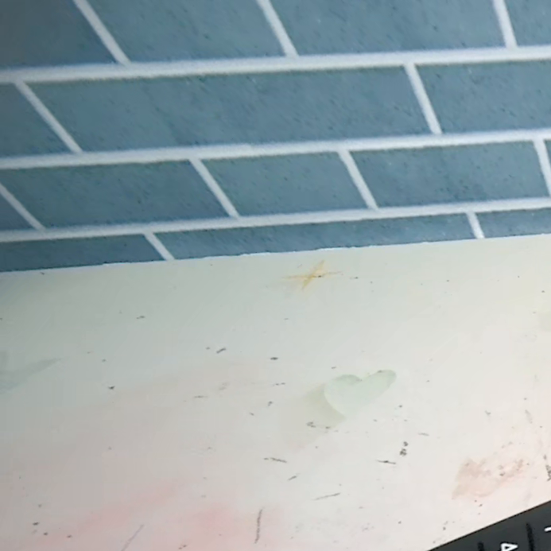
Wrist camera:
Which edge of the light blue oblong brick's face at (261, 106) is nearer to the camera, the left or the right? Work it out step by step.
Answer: Normal (right, down, forward): [-0.42, 0.56, -0.71]
Result: right
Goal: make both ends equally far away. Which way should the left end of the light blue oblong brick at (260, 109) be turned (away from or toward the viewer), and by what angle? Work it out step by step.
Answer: Ends: left (57, 125); right (417, 96)
Axis, right to left (right, down, forward): [-0.77, 0.19, 0.61]
Result: turn it 35 degrees toward the viewer
